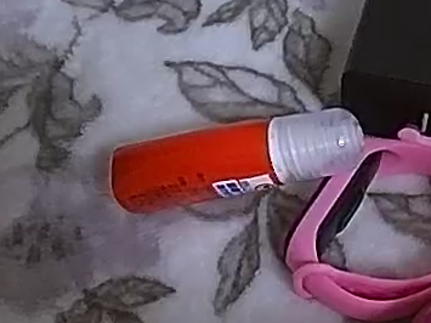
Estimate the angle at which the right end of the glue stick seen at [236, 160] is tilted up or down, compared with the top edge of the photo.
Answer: 12° up
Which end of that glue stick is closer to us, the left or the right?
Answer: right
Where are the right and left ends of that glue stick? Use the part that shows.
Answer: [363, 134] and [110, 188]
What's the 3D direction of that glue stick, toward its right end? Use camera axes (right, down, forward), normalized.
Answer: [0.93, -0.20, -0.29]
